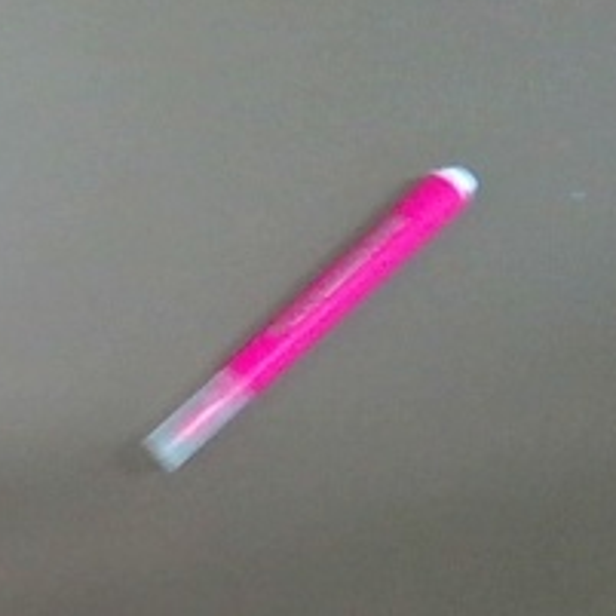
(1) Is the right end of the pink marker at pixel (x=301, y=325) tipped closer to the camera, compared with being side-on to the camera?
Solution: No.
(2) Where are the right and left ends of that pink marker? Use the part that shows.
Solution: (x=469, y=172) and (x=154, y=458)
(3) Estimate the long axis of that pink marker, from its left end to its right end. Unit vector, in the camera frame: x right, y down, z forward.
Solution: [0.70, -0.65, 0.28]
